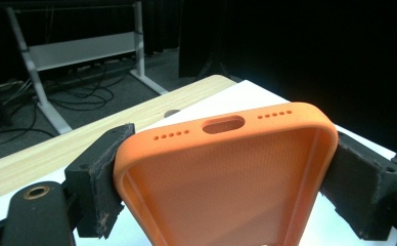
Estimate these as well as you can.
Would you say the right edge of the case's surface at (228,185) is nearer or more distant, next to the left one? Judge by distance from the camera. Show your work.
Normal (right, down, forward): x=0.11, y=0.60, z=-0.80
Result: more distant
